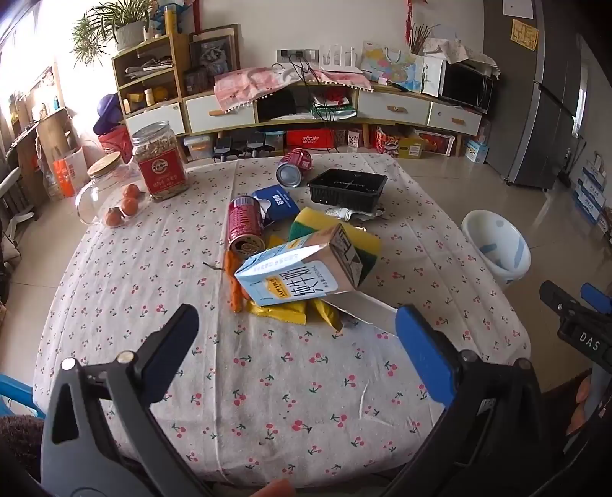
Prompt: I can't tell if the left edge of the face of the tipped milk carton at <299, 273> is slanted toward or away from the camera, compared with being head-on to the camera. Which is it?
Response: Away

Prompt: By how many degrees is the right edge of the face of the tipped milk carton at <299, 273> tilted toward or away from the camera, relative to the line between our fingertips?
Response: 22 degrees toward

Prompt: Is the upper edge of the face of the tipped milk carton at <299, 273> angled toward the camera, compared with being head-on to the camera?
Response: Yes

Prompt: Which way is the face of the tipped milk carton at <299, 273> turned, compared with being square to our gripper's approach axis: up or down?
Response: Down

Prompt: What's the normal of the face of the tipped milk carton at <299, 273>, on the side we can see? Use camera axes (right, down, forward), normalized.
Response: (-0.34, 0.58, -0.74)

